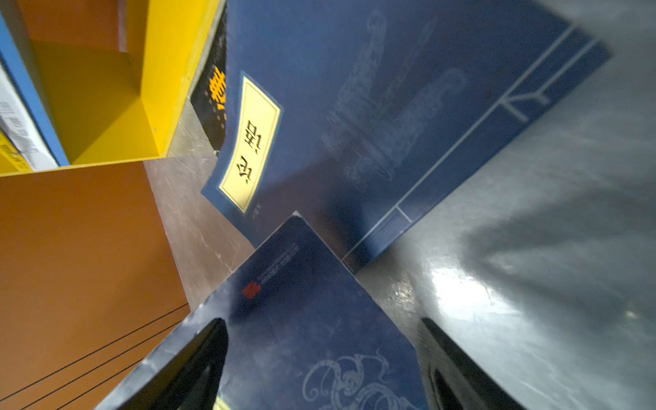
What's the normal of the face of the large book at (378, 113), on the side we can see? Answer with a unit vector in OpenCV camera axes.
(-0.59, 0.39, -0.70)
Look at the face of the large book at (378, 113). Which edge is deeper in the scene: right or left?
left
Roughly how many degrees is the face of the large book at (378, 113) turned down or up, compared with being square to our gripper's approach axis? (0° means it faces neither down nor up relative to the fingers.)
down by 2°
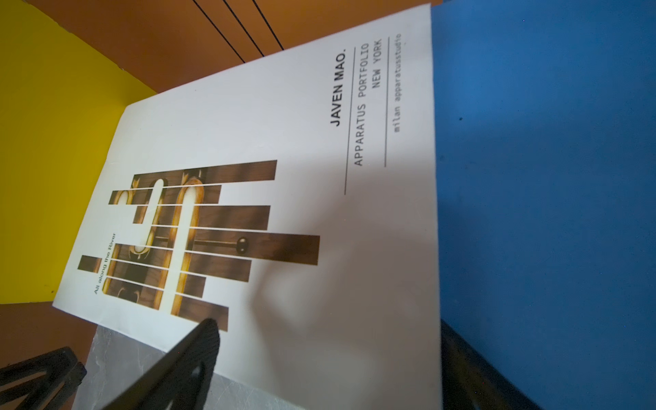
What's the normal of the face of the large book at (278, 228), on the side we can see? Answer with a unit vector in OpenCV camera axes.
(-0.38, -0.24, -0.90)
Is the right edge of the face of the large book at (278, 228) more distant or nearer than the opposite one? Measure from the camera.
nearer
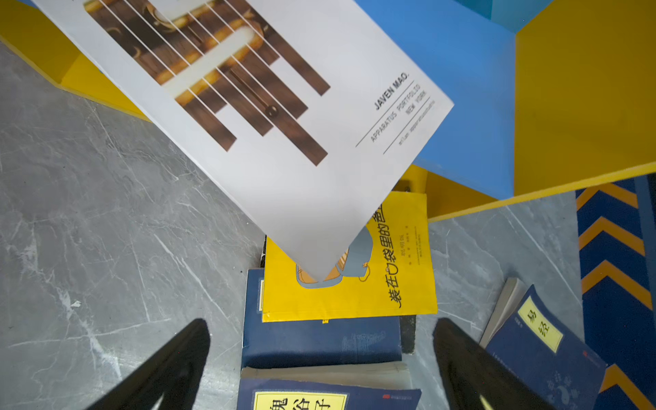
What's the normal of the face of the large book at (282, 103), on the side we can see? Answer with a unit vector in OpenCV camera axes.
(0.23, -0.18, -0.96)
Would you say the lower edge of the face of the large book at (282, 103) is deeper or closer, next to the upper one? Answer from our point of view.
closer
